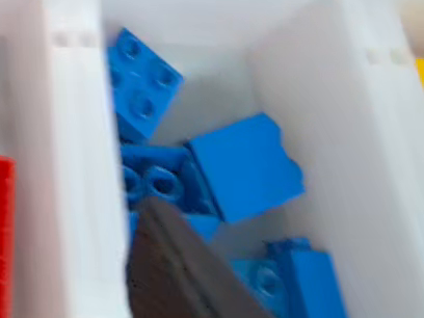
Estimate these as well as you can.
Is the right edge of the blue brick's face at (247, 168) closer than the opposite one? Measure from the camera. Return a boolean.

false

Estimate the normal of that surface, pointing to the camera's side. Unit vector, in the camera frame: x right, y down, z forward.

(0.42, -0.22, -0.88)

